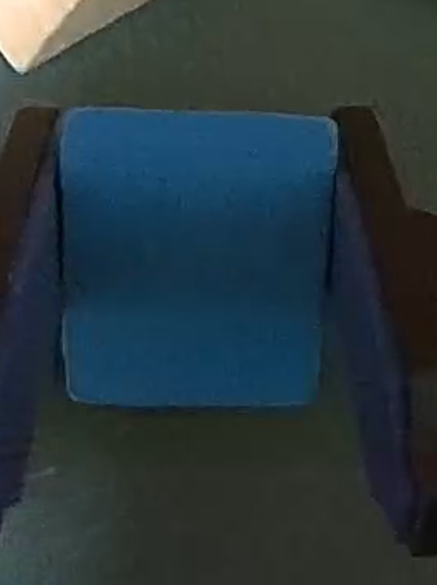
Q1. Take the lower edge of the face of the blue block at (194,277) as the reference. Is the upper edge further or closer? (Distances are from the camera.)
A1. closer

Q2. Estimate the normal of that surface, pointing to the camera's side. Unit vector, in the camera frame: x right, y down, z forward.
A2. x=0.01, y=0.56, z=-0.83

